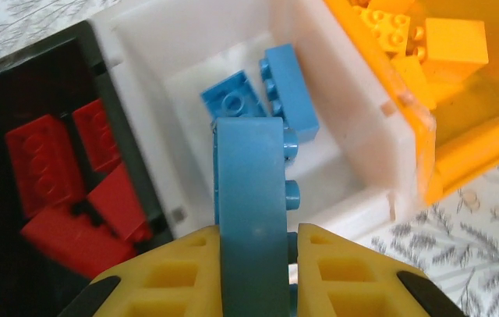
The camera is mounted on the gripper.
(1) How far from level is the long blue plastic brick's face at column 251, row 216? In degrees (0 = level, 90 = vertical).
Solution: 11°
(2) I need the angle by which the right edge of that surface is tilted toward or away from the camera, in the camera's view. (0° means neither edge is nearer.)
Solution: Away by 1°
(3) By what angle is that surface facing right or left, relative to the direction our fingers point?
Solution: Right by 2°
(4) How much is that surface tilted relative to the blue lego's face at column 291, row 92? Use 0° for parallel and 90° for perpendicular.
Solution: 10°
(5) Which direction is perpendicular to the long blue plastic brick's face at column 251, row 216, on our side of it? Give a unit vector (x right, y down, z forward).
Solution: [0.01, -0.02, -1.00]
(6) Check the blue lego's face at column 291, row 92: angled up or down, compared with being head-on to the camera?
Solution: Up
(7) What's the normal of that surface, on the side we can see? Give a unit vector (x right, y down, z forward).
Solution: [-0.04, -0.19, -0.98]
